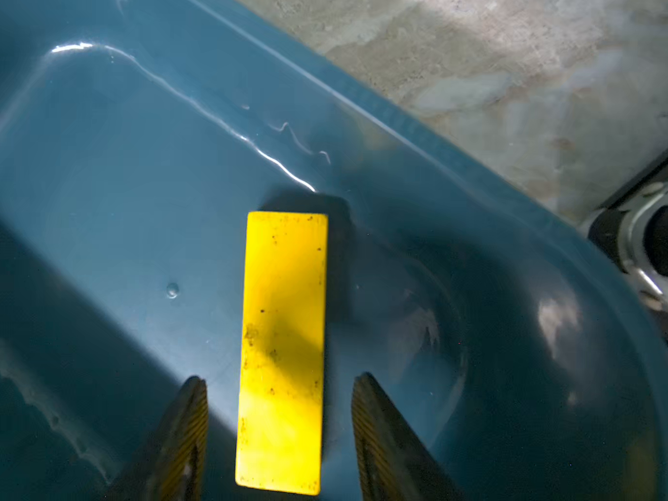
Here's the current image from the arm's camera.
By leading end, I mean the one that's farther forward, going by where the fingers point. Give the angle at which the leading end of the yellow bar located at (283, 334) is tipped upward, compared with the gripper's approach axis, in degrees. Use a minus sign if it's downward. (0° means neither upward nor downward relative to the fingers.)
60

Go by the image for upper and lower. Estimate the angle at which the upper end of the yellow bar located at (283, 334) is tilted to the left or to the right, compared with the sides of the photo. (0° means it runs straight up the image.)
to the right by 3 deg

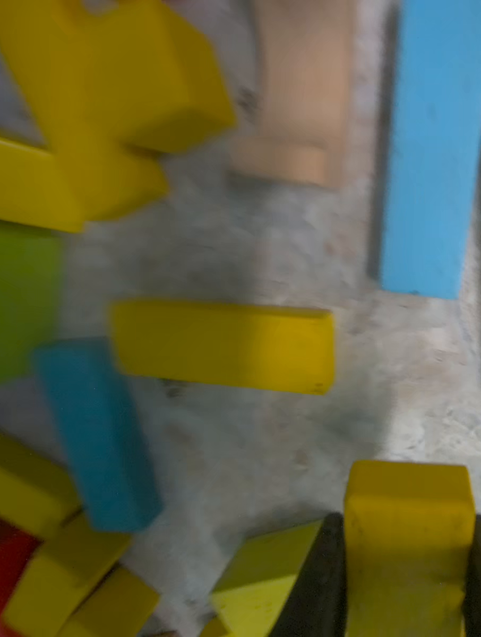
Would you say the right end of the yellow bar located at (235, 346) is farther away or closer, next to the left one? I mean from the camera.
closer

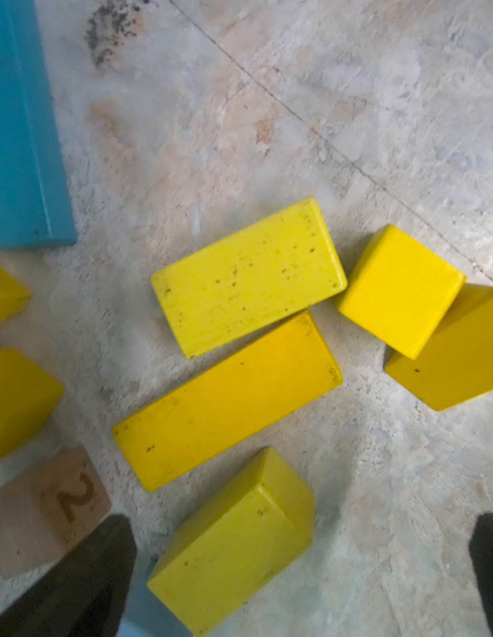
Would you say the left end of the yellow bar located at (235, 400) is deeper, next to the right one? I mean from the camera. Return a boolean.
true

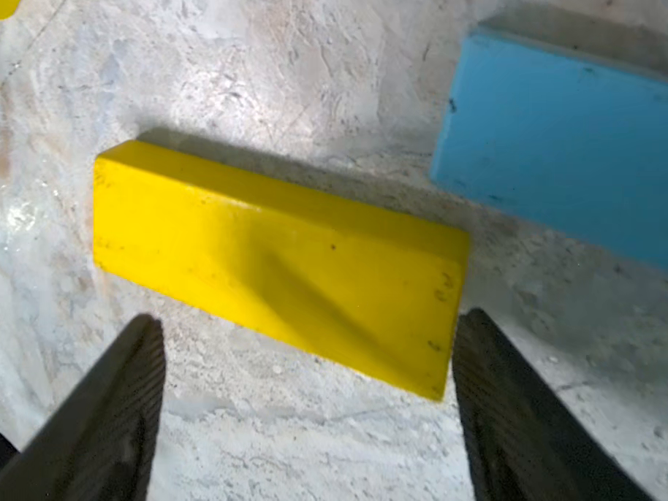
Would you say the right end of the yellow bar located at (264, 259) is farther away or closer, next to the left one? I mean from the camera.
closer

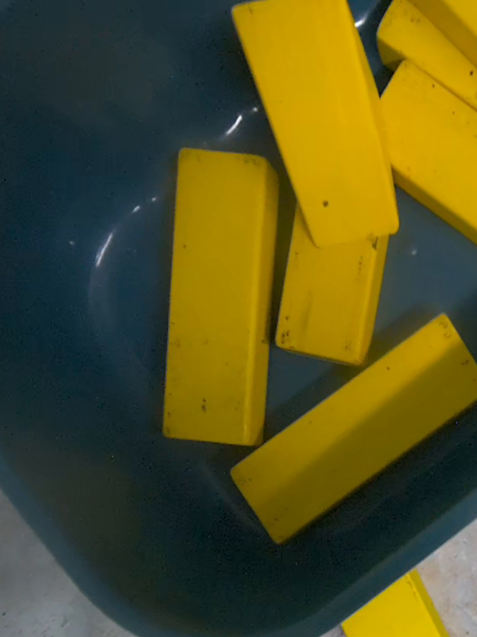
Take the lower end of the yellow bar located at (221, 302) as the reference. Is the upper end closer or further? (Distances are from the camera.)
further

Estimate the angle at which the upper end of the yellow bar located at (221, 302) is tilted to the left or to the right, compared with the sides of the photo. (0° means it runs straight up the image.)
to the right by 4 deg

